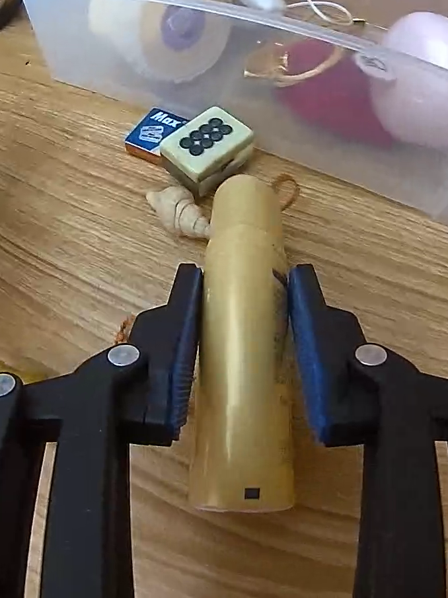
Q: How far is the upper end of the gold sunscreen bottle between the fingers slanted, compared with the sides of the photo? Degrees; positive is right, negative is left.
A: 2
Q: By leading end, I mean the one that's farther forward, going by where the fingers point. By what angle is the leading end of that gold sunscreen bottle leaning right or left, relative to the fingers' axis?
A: 2 deg right
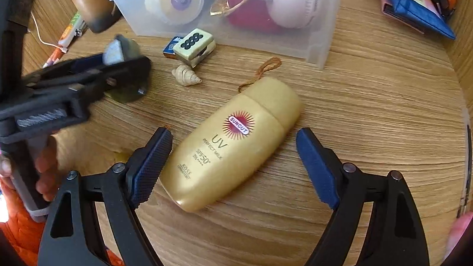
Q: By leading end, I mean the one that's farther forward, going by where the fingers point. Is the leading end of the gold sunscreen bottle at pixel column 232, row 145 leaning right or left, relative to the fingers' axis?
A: Right
